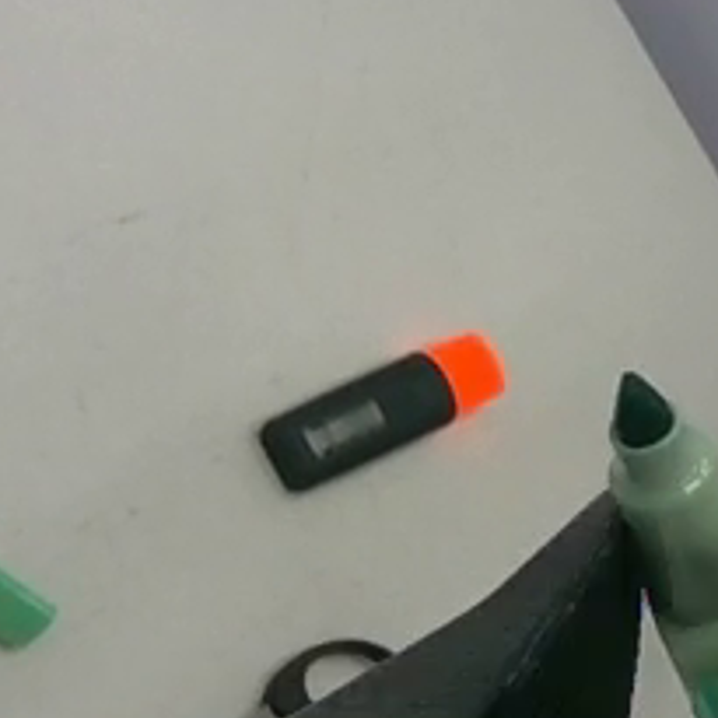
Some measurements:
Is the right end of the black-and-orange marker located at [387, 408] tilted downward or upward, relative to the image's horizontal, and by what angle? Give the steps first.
Ends: right [497, 354]; left [273, 466]
Result: Up by 27 deg
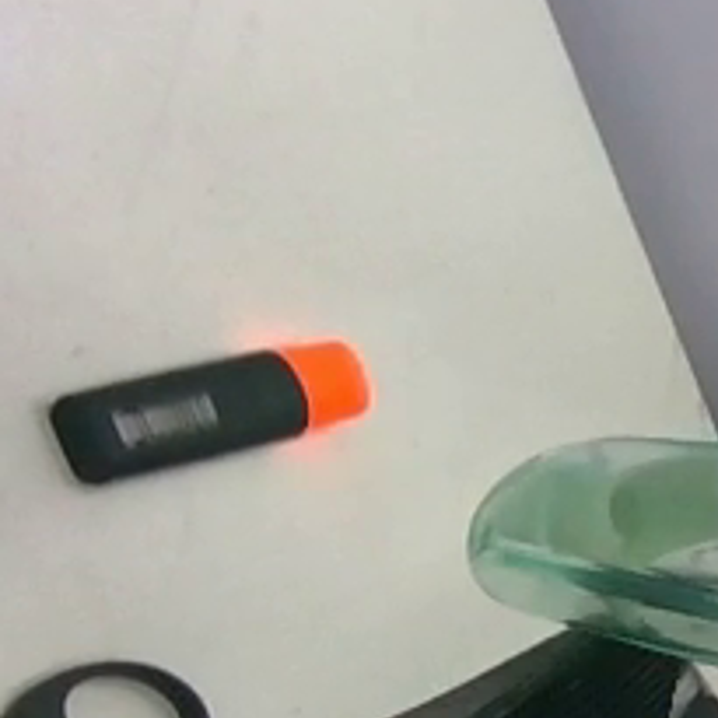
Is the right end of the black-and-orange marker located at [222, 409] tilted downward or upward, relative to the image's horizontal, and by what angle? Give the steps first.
Ends: right [368, 373]; left [58, 448]
Result: Up by 14 deg
